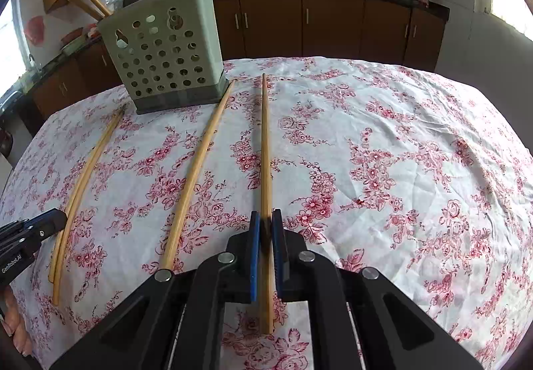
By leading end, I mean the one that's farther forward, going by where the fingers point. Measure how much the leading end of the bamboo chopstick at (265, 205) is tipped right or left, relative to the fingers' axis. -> 1° left
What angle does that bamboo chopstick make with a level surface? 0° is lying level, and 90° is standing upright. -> 1°
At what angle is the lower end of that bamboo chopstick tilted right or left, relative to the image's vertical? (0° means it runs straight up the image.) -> 0°
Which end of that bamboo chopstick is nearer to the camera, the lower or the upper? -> the lower end
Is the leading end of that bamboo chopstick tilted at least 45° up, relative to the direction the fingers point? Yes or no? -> no
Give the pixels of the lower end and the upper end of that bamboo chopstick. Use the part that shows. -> (267, 334) and (264, 73)
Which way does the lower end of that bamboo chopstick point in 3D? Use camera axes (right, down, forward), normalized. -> [0.01, 0.81, -0.58]
